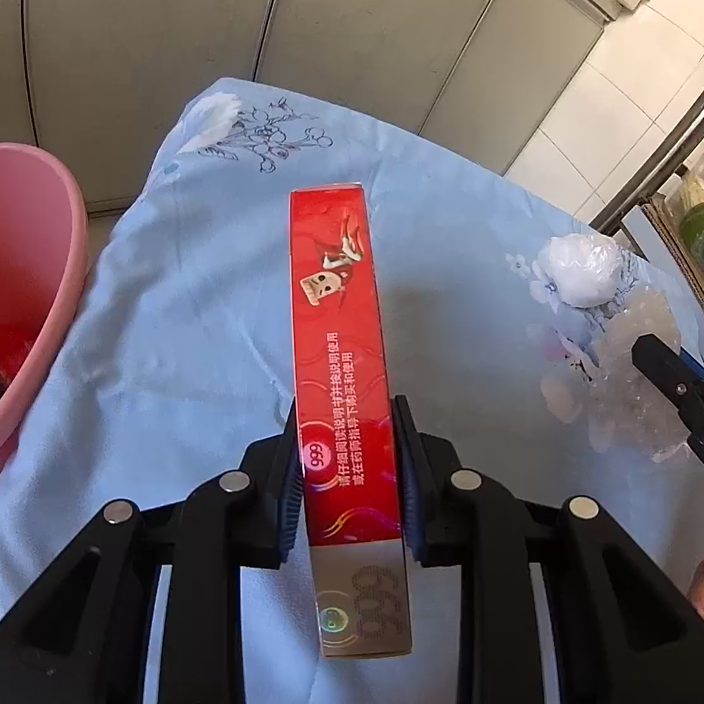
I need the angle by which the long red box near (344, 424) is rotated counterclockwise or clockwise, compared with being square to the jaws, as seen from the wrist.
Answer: 7° CCW.
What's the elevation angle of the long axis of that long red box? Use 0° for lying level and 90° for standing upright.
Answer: 11°.
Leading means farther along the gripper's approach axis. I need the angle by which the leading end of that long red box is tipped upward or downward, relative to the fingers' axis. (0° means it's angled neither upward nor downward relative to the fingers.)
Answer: 55° up.
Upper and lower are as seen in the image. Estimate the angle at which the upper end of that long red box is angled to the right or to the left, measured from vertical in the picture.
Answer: 6° left.
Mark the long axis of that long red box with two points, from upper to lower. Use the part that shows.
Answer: (323, 186) and (369, 657)
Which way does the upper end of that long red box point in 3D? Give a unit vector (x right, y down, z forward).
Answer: [-0.10, -0.97, 0.24]
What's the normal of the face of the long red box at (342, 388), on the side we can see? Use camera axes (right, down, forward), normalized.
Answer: [0.03, -0.25, -0.97]
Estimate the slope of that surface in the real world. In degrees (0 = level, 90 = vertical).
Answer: 22°.
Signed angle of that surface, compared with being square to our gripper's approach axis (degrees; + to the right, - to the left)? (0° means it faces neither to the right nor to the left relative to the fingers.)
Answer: 1
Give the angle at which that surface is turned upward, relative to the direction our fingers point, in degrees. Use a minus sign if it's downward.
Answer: 36
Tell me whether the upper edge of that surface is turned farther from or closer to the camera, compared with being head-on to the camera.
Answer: Farther.
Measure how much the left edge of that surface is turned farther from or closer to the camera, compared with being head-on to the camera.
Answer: 1° closer.
